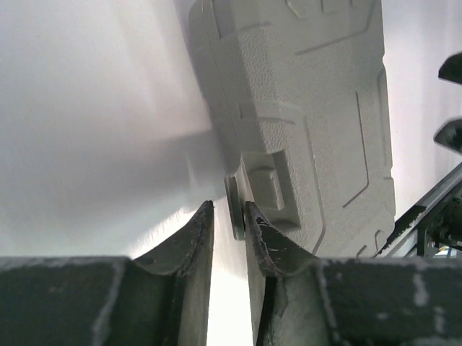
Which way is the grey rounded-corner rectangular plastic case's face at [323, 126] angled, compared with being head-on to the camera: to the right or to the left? right
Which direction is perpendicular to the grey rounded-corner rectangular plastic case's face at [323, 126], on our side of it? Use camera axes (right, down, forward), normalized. x=0.60, y=0.12, z=-0.79
